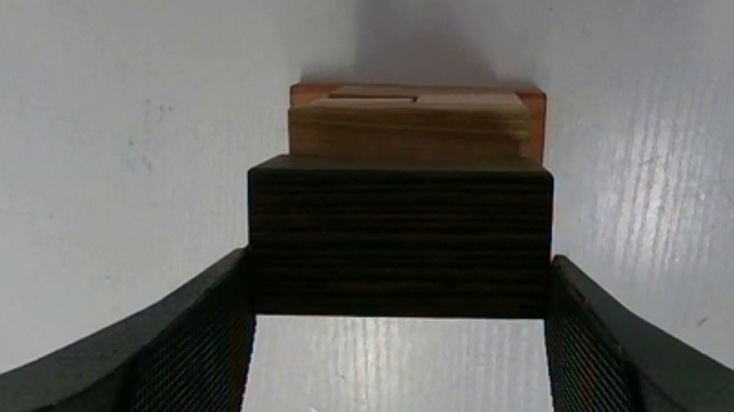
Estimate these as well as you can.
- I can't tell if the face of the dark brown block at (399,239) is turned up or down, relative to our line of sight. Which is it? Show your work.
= Normal (right, down, forward): x=-0.13, y=0.12, z=-0.98
Result: Down
